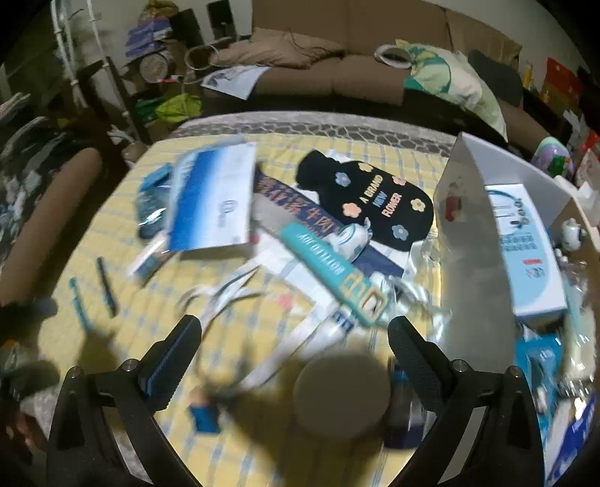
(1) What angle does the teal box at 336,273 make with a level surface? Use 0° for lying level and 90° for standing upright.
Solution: 1 degree
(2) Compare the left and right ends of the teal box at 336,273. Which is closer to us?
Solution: The right end
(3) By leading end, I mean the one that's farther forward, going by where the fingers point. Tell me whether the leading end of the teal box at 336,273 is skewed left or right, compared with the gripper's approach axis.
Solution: Left
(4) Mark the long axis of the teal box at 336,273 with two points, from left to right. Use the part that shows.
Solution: 285,225 and 386,321
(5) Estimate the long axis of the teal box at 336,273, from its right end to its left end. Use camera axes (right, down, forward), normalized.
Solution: x=-0.64, y=-0.62, z=0.45
